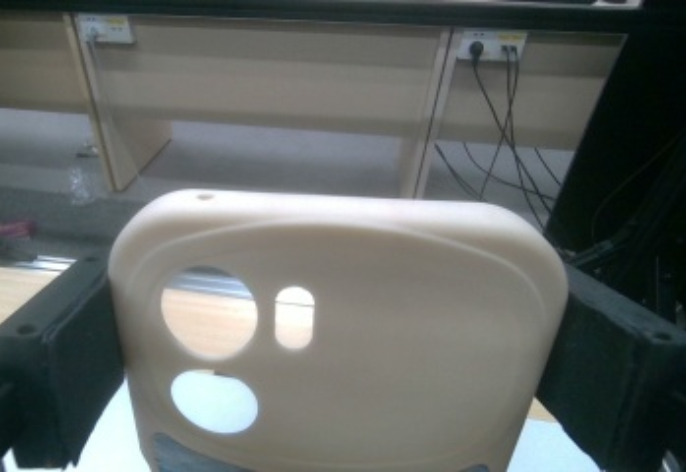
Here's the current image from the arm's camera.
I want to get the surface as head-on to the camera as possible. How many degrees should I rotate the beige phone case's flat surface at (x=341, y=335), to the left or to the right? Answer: Turn it left by 1 degree.
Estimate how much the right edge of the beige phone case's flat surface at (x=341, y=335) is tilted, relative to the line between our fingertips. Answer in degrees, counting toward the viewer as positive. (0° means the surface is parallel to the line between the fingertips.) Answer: 7
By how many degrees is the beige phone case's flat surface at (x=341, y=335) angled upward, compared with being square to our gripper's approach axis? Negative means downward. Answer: -1
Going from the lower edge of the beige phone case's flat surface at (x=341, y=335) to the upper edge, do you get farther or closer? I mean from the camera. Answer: Closer.
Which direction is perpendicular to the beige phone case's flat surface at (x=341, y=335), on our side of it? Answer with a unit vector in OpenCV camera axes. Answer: x=0.03, y=0.31, z=-0.95
